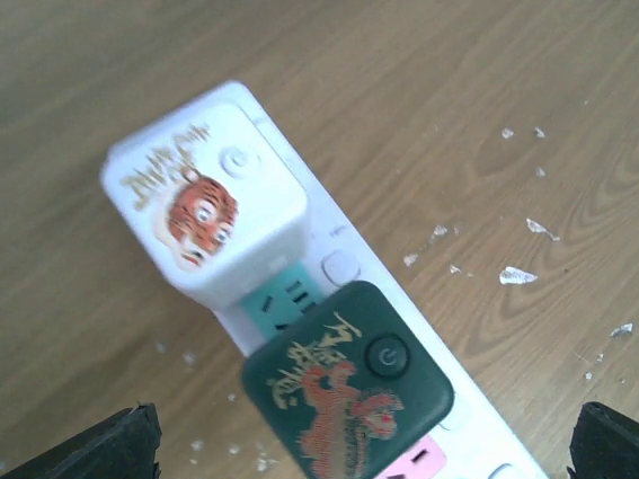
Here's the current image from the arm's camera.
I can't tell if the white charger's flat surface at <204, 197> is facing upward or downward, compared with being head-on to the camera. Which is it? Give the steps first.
Normal (right, down, forward): (0.02, -0.30, -0.95)
Result: upward
